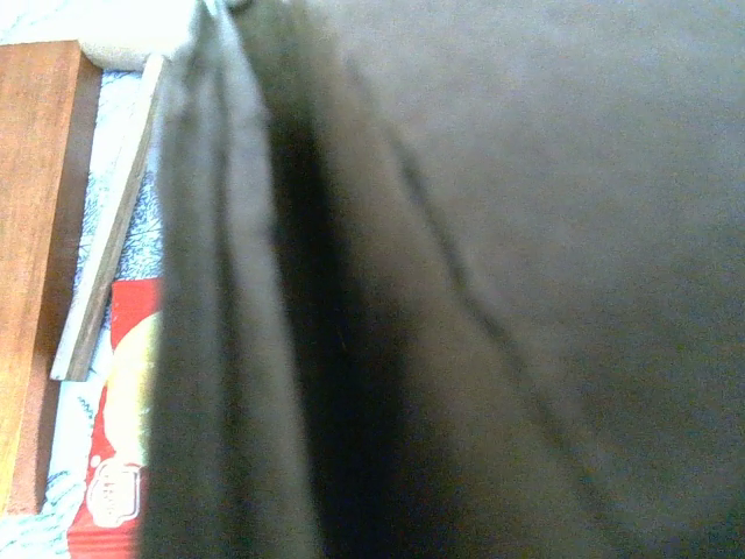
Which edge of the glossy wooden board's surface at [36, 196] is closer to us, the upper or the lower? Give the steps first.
Normal (right, down, forward): (0.00, -0.34, -0.94)
Result: The lower edge
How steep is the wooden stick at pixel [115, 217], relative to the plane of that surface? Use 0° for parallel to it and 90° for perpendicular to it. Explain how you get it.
Ends: upper [162, 56]; lower [68, 380]
Axis, lower to upper (right, down, forward): (0.09, -0.95, 0.31)
Other normal: (0.00, -0.34, -0.94)
Result: 2°
